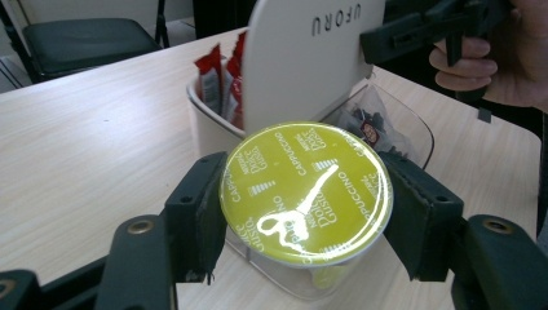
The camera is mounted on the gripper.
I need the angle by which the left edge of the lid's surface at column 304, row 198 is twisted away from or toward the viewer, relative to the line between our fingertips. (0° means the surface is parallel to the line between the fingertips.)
7 degrees away from the viewer
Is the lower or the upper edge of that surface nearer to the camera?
the lower edge
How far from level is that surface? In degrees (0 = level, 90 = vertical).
17 degrees
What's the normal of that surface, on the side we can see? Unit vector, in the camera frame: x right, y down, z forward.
x=-0.12, y=-0.60, z=-0.79
